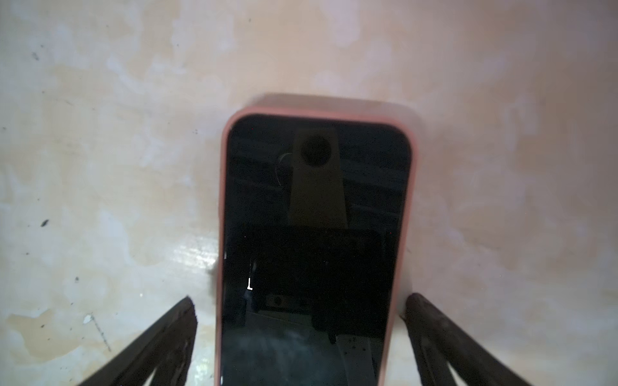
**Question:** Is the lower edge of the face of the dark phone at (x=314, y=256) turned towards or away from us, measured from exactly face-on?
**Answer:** away

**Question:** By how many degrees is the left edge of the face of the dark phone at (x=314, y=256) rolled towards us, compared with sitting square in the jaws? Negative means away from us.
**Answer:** -8

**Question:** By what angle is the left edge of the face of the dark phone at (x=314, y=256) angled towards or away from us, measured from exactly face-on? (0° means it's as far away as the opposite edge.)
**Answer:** away by 4°

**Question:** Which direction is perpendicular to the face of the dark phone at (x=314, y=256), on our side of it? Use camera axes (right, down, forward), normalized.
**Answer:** (-0.09, 0.19, -0.98)

